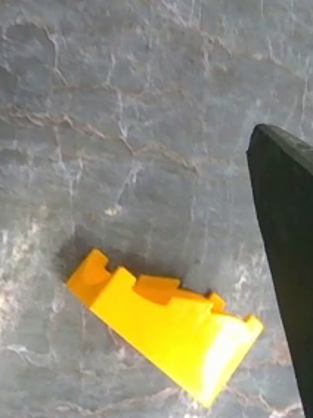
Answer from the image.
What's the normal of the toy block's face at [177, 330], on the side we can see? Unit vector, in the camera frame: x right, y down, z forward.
[0.40, 0.18, -0.90]
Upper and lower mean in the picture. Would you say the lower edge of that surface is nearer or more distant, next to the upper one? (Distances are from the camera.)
more distant
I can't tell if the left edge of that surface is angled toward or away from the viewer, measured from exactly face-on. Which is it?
toward the viewer
